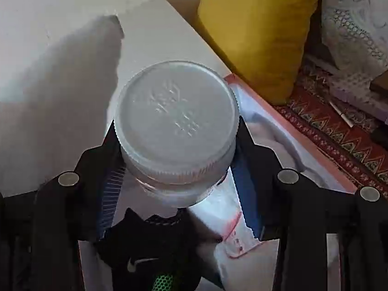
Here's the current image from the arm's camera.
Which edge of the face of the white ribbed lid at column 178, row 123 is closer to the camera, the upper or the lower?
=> lower
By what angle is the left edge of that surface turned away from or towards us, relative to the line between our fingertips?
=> 0°
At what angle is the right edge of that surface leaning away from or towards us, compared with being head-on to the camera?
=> 0°
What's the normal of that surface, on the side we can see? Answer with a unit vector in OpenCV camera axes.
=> x=0.05, y=-0.30, z=-0.95
